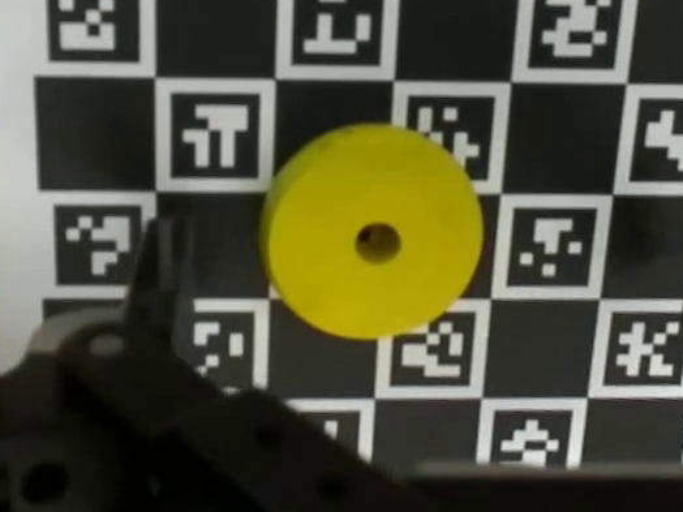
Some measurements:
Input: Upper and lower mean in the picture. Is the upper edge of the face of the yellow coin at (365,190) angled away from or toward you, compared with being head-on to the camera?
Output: Toward.
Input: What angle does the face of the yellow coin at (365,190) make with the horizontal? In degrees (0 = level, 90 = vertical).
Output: 1°.
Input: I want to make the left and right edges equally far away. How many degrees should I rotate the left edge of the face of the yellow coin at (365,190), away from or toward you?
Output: Turn it 9° away from me.
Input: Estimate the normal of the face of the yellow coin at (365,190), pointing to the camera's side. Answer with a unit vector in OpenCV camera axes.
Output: x=0.12, y=0.37, z=-0.92
